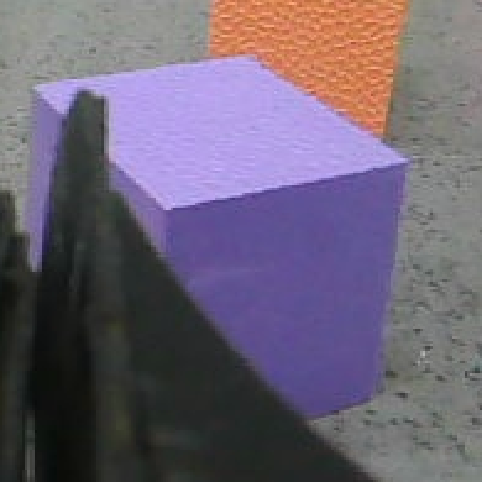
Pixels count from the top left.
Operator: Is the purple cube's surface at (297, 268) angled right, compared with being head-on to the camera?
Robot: yes
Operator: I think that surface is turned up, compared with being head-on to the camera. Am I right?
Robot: no
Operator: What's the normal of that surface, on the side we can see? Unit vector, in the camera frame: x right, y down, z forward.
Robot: x=0.57, y=0.46, z=-0.69
